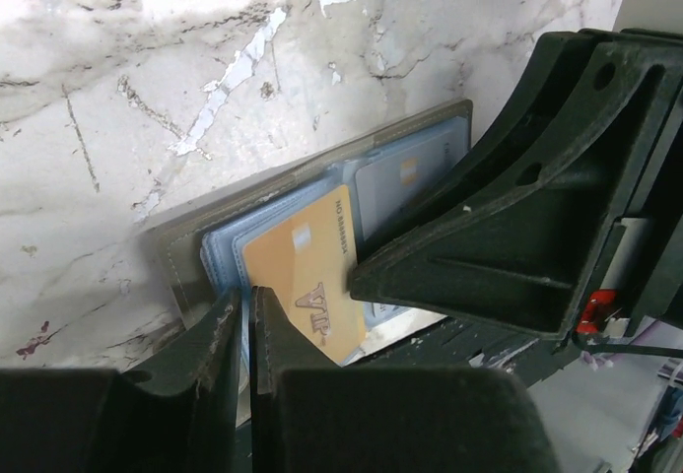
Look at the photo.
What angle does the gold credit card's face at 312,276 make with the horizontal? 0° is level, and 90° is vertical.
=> 8°.
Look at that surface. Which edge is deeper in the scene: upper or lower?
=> Lower.
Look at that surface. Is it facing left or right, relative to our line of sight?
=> Right.
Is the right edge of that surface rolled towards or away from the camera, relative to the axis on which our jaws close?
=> Away.
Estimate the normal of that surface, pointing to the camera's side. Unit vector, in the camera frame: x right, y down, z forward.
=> [0.72, 0.25, -0.65]
